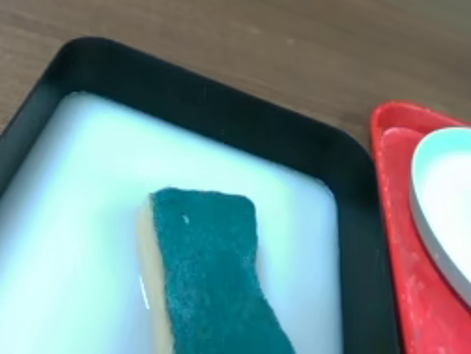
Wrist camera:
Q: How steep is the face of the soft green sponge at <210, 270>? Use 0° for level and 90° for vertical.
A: 1°
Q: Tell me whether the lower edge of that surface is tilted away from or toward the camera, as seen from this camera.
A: toward the camera
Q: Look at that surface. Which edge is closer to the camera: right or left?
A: the left edge
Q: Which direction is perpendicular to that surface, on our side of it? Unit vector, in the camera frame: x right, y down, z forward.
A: [0.38, -0.66, -0.65]
